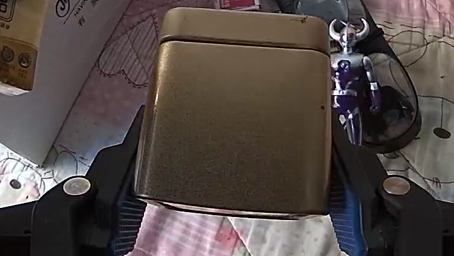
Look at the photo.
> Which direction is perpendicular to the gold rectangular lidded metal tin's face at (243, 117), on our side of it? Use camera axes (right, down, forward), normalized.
[-0.07, -0.20, -0.98]
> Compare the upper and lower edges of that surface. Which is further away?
Upper.
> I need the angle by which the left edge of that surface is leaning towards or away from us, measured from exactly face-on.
Away by 1 degree.
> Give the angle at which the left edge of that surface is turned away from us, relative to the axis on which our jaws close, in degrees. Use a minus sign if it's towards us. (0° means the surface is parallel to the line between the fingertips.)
3
